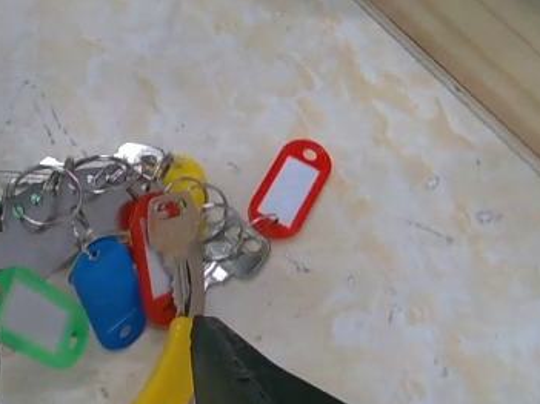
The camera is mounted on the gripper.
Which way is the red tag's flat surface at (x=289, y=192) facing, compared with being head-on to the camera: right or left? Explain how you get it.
Normal (right, down, forward): x=0.23, y=-0.40, z=-0.89
Result: Right.
